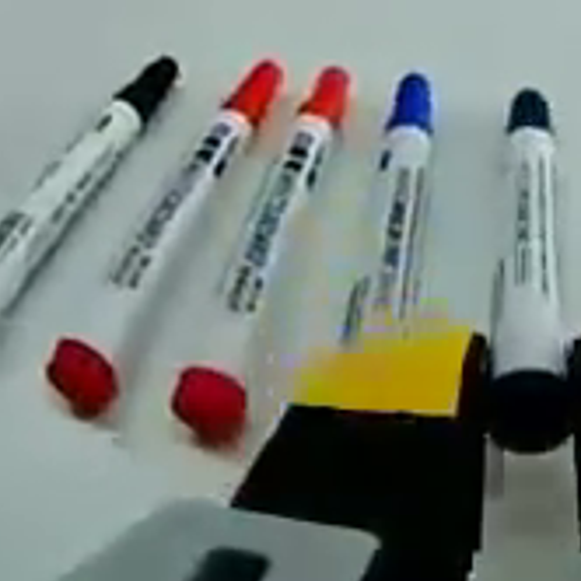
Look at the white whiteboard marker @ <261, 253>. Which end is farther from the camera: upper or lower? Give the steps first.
Ends: lower <190, 438>; upper <339, 68>
Axis, upper to lower (right, down, forward): [-0.25, 0.71, -0.65]
Result: The upper end.
